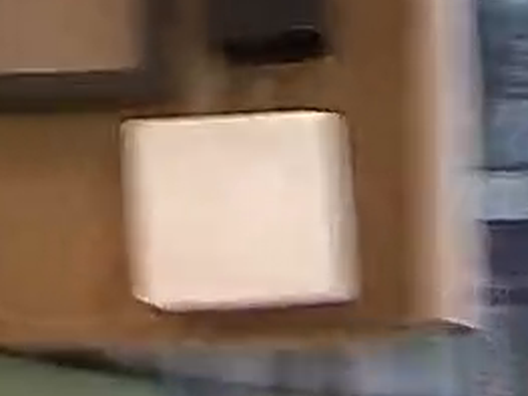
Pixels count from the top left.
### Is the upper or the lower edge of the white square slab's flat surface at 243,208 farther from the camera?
The upper edge

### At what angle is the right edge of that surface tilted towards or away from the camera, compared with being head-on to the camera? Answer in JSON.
{"direction": "towards", "degrees": 4}

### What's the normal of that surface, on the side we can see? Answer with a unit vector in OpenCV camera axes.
x=-0.05, y=-0.19, z=-0.98

